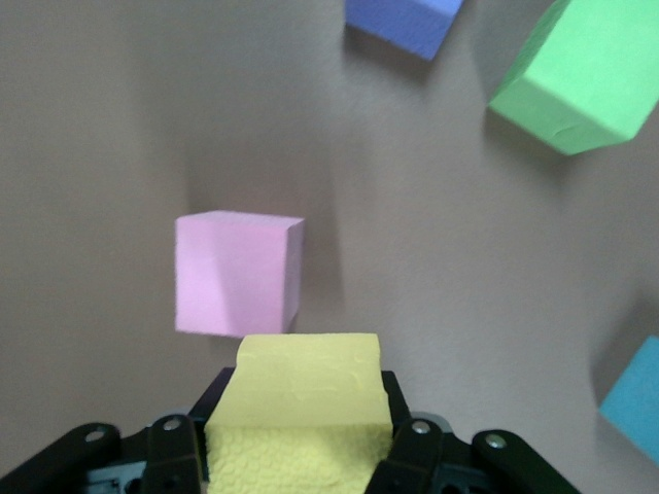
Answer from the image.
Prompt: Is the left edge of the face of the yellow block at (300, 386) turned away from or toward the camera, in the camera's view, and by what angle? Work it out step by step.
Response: Normal (right, down, forward): x=-0.01, y=-0.98, z=-0.20
Result: away from the camera by 4°

